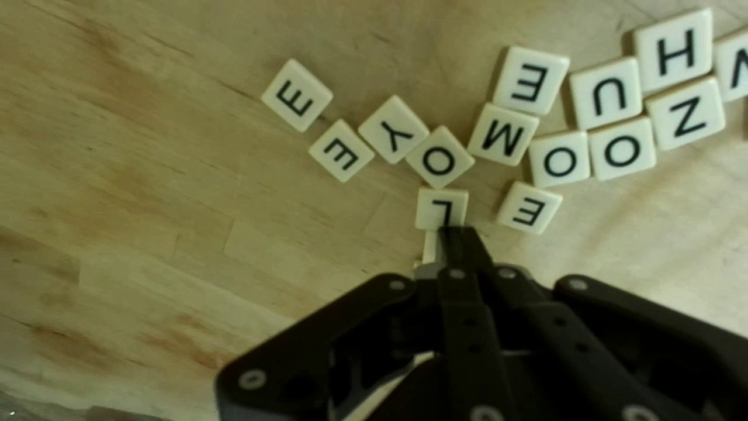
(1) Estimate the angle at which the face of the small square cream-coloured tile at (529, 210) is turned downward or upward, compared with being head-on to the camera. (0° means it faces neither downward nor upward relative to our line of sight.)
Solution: Downward by 32°
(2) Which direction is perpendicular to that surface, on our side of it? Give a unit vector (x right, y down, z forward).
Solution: x=-0.16, y=0.53, z=-0.83
